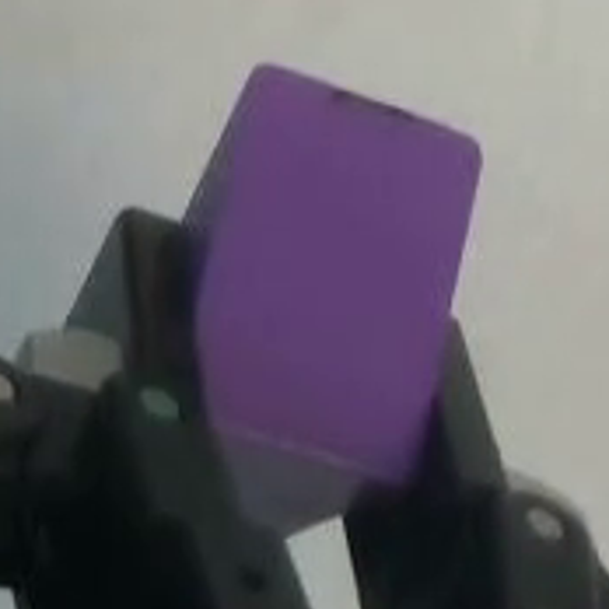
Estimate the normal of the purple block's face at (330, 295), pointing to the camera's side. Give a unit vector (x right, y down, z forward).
x=0.29, y=-0.42, z=-0.86
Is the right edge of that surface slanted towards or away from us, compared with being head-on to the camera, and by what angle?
away from us by 20°
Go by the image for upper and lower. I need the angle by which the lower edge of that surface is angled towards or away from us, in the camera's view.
towards us by 26°
